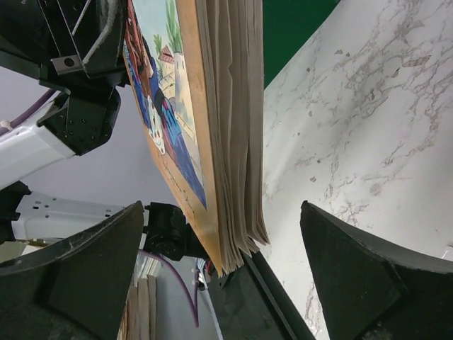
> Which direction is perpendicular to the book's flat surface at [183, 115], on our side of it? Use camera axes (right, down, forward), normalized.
[-0.87, 0.32, -0.36]
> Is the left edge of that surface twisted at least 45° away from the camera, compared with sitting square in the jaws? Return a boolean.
True
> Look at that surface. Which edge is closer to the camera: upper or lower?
Upper.
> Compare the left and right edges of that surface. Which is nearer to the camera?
Right.
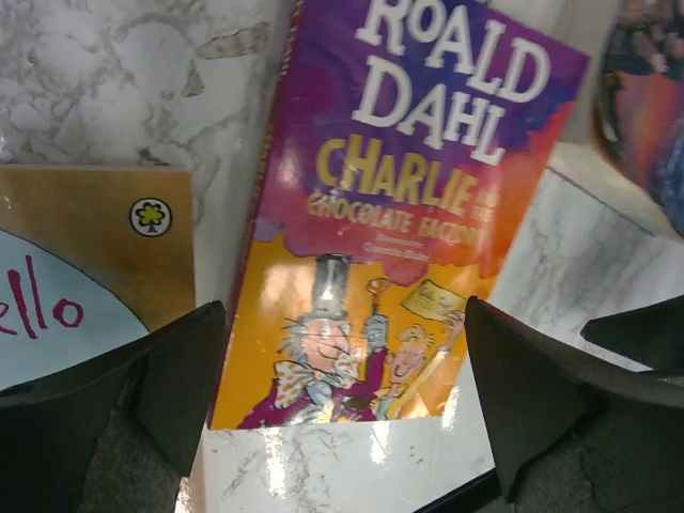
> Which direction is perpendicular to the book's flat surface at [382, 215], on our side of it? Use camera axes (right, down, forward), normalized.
[0.37, 0.33, -0.87]
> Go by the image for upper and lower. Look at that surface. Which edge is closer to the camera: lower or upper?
Upper.
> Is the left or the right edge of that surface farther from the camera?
Right.
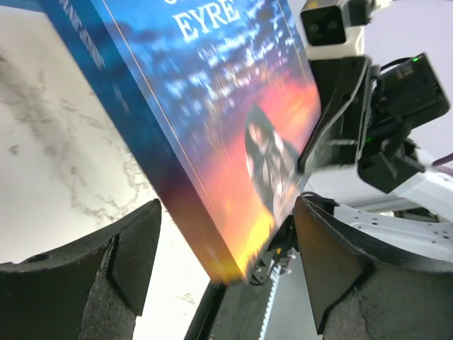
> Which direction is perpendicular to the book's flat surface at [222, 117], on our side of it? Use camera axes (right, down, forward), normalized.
[0.76, -0.02, -0.65]
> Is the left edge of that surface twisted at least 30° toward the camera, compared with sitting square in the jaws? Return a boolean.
True
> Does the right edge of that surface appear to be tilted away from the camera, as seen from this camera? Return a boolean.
True
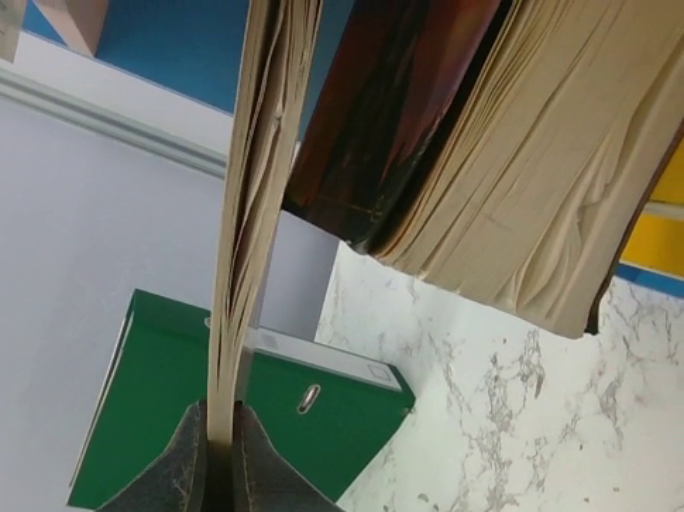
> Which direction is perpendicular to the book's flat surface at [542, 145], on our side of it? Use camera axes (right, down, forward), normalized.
[0.17, 0.16, -0.97]
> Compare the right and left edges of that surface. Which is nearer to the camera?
Left.
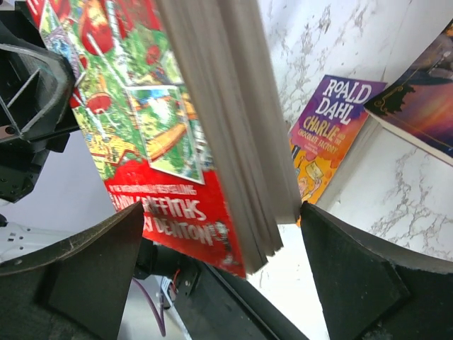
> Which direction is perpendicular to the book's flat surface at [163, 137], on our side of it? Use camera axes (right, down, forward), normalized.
[-0.66, 0.41, -0.63]
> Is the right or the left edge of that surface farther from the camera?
Left.
